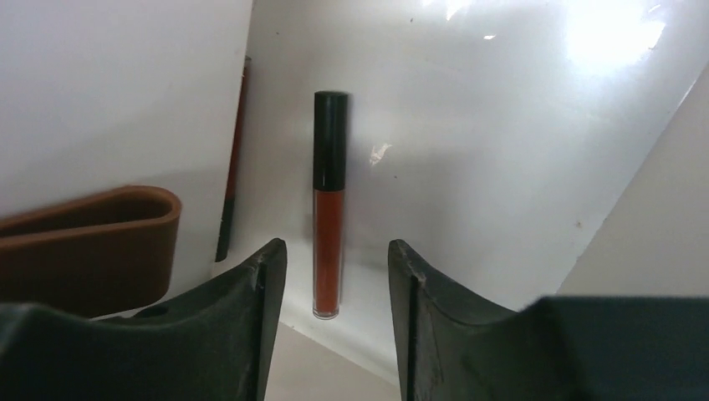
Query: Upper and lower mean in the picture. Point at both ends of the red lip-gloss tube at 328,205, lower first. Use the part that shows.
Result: 328,319 and 328,91
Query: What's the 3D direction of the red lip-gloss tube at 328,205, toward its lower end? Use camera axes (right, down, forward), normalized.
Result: [-0.03, 0.93, 0.38]
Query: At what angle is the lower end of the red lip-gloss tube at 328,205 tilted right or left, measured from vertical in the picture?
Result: 0 deg
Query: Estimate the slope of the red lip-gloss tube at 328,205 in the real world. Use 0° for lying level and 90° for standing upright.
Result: 1 deg
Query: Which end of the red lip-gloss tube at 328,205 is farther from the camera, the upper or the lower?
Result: The lower end
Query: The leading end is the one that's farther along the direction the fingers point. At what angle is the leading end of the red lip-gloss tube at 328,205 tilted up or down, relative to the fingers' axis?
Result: Up by 63 deg
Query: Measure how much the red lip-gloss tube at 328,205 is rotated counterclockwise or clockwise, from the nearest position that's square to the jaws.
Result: Clockwise by 2 deg
